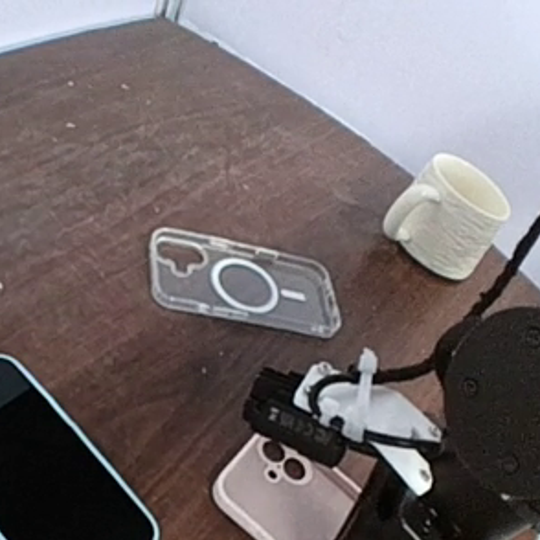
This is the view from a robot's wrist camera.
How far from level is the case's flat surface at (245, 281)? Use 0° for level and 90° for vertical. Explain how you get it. Normal (right, down, forward): [0.39, -0.68, -0.62]
Up: [0.38, -0.69, -0.62]
Result: 0 degrees
